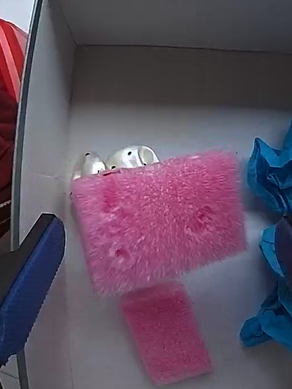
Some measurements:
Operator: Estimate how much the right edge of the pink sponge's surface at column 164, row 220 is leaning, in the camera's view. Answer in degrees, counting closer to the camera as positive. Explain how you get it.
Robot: Normal (right, down, forward): [0.04, -0.10, -0.99]
Result: -5
